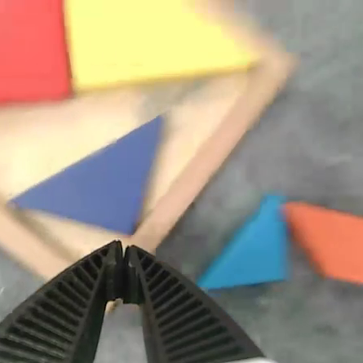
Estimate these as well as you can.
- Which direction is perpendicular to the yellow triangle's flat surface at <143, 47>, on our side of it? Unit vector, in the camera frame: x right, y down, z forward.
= x=0.15, y=-0.06, z=-0.99
